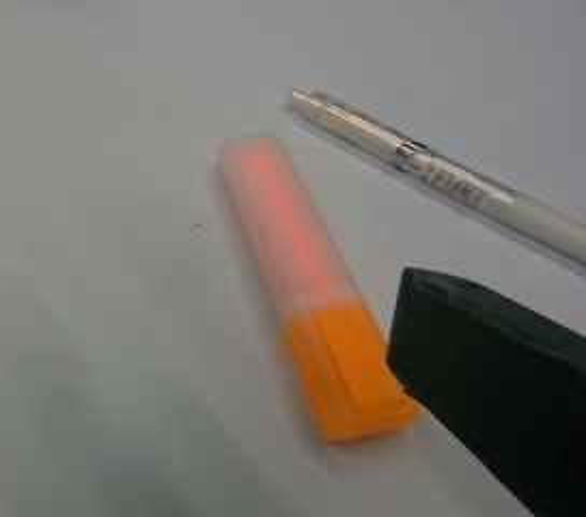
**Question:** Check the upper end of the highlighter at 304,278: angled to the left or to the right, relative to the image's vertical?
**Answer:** left

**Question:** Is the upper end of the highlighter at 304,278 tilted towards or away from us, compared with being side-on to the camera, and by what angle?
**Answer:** 29° away

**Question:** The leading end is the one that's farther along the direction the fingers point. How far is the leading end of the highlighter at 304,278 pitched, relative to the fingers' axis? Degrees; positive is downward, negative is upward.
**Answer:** -38

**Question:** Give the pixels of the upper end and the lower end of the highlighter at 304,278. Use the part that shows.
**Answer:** 243,135 and 370,437

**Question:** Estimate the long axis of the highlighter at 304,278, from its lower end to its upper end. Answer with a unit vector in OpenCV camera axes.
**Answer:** [-0.32, -0.82, 0.48]

